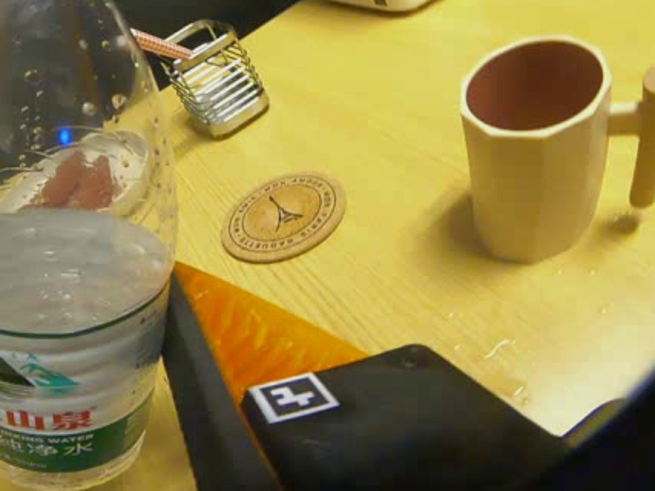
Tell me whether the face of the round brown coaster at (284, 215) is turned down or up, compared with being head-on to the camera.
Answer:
up
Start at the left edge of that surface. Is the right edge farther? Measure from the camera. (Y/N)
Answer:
N
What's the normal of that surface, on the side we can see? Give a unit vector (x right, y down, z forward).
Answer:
[-0.22, -0.62, -0.76]
